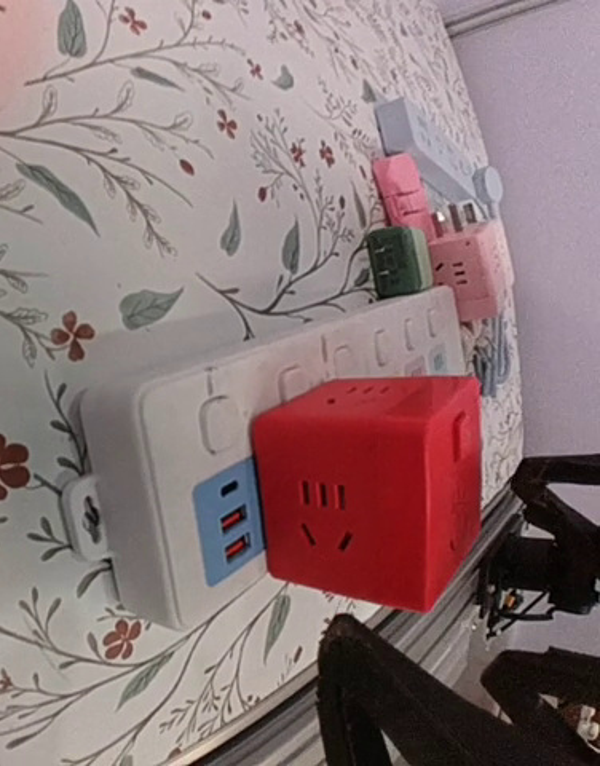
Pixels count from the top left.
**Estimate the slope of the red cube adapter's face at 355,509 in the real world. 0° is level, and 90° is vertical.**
90 deg

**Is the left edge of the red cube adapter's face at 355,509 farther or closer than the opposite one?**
farther

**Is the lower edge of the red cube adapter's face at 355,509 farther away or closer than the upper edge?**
farther away

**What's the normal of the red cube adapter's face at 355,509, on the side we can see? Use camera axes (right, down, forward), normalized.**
(-0.53, 0.20, -0.82)

